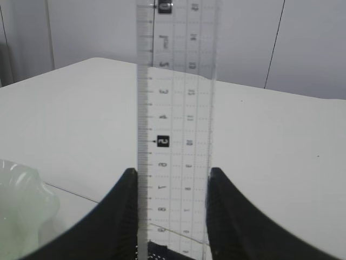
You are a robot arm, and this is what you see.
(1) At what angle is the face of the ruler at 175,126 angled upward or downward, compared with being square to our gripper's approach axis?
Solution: upward by 10 deg
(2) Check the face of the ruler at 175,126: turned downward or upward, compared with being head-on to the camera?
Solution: downward
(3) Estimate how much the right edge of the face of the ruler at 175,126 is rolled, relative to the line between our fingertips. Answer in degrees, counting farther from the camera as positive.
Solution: 0
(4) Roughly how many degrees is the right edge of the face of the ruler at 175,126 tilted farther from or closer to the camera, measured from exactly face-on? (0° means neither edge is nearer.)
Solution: farther from the camera by 2 deg
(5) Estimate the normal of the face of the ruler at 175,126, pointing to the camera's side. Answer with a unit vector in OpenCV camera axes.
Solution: [0.02, 0.28, -0.96]
